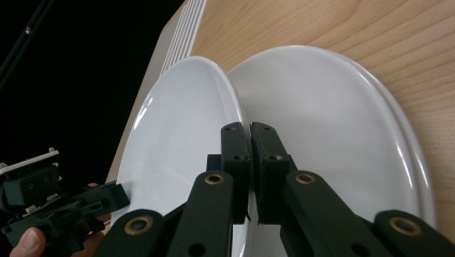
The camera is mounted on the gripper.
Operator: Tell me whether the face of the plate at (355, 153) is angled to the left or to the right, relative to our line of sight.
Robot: To the left.
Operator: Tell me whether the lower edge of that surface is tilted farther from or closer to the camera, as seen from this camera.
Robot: Closer to the camera.
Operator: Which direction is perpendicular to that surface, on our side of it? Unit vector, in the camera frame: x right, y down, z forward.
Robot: [-0.82, -0.27, -0.51]
